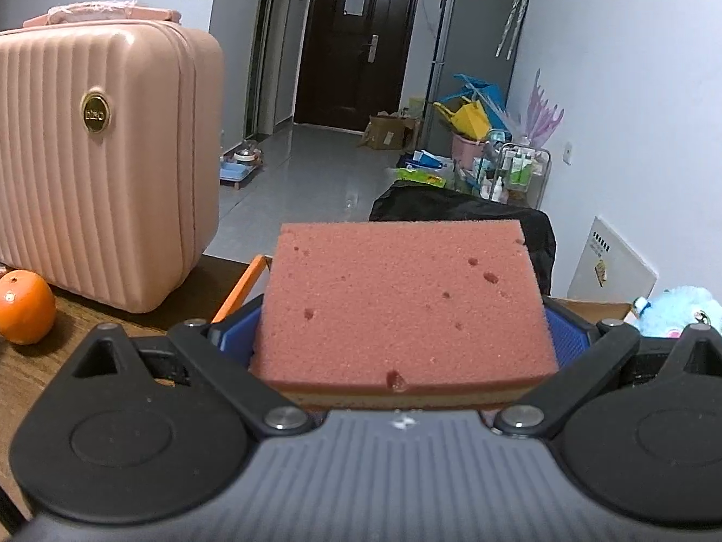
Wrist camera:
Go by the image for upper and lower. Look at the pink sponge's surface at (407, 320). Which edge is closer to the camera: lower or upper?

The lower edge

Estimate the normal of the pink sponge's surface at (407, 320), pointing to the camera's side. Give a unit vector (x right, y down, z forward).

x=-0.02, y=-0.65, z=-0.76

